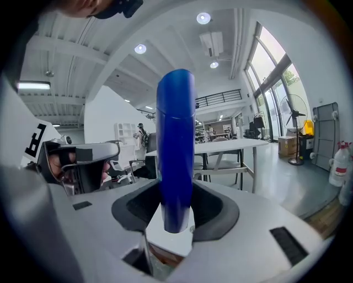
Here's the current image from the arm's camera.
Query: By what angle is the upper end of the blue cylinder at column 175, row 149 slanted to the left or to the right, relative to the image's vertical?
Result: 1° left
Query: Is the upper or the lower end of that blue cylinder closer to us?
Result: upper
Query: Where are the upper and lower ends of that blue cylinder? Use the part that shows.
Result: column 174, row 69 and column 177, row 232
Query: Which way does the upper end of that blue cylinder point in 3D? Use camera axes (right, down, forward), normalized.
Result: x=-0.02, y=-0.99, z=-0.13
